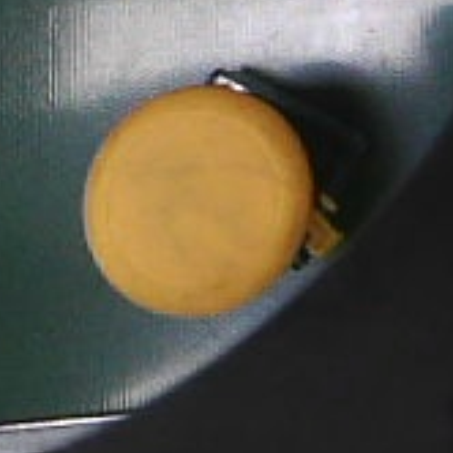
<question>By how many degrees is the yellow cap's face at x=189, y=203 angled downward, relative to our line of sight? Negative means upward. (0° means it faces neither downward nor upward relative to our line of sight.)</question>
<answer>5</answer>
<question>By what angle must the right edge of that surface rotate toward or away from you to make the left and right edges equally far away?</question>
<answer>Turn it 12° away from me</answer>
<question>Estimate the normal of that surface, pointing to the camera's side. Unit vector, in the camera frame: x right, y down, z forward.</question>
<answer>(-0.19, 0.10, -0.98)</answer>
